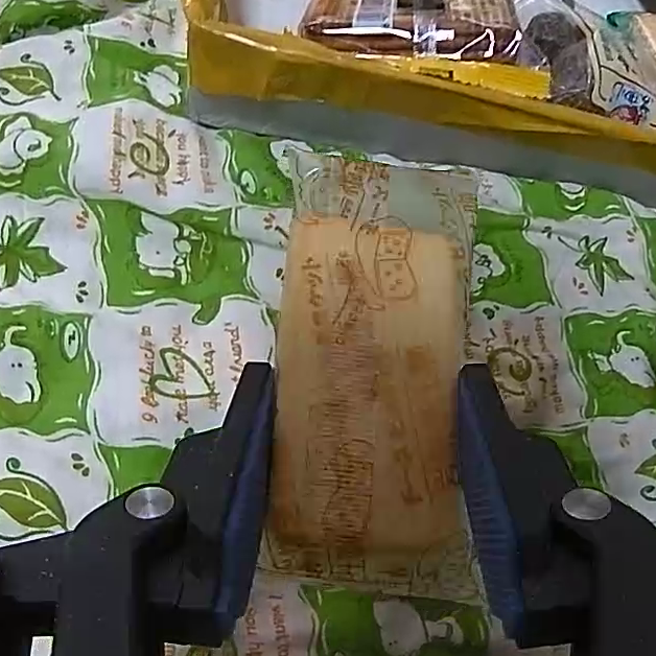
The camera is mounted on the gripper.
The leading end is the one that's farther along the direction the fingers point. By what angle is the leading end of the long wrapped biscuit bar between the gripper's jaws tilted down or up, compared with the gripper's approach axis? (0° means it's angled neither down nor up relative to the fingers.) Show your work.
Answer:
Ends: upper (389, 157); lower (355, 595)
Axis, lower to upper (right, down, forward): (0.10, -0.94, 0.34)
Fingers: (0.04, -0.43, 0.90)
Result: up by 44°
